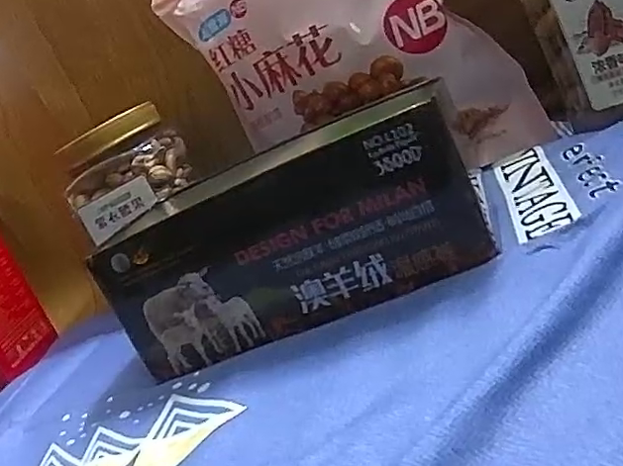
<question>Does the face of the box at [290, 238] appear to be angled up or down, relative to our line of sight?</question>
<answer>Down</answer>
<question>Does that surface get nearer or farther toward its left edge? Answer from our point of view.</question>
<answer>Farther</answer>
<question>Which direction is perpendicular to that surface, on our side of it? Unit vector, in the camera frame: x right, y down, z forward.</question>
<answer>(-0.19, 0.30, -0.94)</answer>
